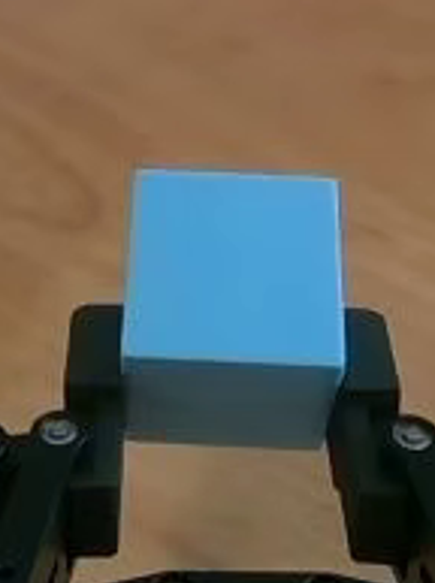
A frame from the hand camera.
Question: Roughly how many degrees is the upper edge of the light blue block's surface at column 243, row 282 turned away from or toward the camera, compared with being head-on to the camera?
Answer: 31° away

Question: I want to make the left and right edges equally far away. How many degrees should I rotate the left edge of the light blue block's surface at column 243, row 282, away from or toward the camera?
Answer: Turn it 4° away from the camera

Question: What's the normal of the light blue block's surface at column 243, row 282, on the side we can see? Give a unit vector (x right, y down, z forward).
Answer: (0.04, -0.50, -0.86)

